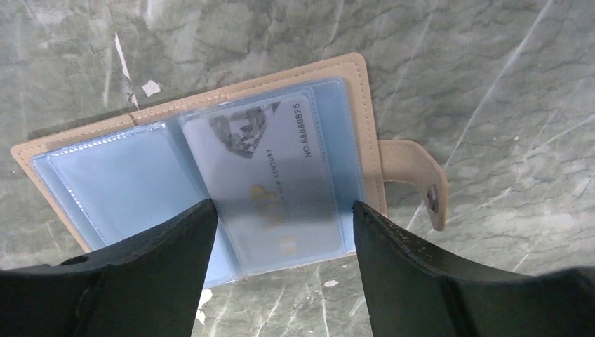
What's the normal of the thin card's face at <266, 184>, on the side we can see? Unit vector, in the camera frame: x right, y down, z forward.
x=0.05, y=0.46, z=-0.89

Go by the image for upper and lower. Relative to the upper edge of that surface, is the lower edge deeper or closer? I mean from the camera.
Deeper.

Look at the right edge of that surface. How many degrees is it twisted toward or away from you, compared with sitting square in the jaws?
Away from me by 3 degrees.

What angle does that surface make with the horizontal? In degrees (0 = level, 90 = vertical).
2 degrees.

